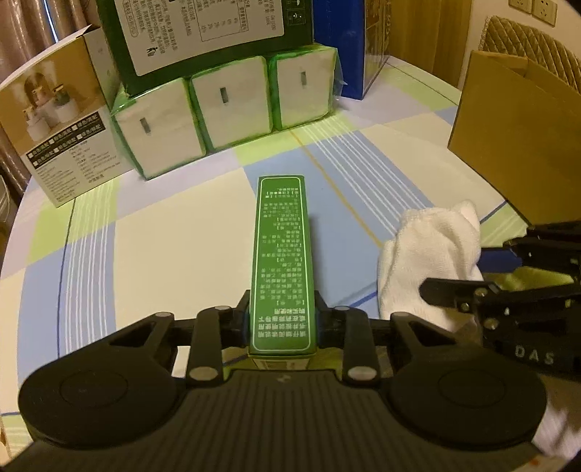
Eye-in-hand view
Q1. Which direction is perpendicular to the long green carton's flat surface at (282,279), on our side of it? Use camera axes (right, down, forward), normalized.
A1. [-0.02, -0.61, -0.79]

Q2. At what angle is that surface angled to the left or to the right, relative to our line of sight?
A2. 3 degrees left

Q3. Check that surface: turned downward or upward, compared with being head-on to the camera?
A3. up

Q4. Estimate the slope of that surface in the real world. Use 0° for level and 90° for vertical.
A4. 3 degrees

